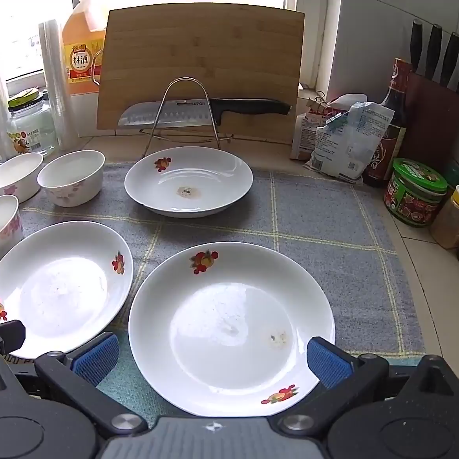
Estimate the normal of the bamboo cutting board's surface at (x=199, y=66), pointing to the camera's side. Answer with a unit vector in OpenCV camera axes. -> (-0.07, 0.31, -0.95)
